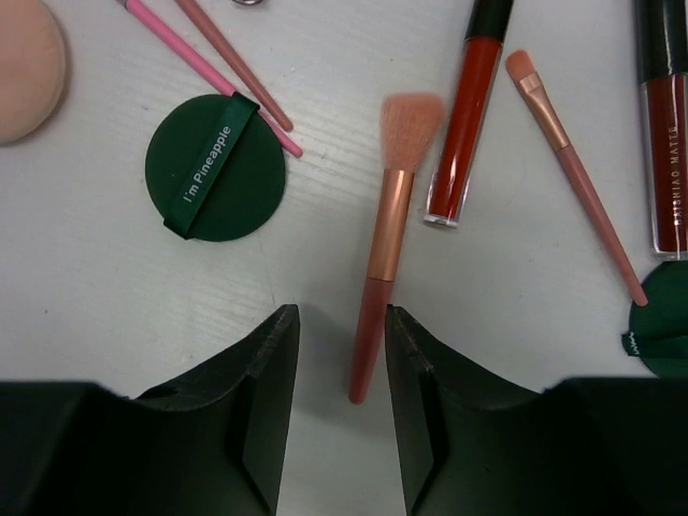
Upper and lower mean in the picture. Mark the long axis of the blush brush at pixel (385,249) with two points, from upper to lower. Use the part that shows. (415,91) and (355,403)
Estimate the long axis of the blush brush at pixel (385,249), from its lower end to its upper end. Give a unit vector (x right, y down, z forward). (0.18, -0.98, -0.13)
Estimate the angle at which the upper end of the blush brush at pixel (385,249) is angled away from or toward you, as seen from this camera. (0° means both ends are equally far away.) 6° toward me
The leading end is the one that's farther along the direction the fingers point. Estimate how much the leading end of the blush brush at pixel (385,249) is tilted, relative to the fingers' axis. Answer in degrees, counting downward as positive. -48
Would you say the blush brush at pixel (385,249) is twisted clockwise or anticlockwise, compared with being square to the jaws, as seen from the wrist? clockwise
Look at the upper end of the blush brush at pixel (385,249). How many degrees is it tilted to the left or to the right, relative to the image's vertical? 11° to the right
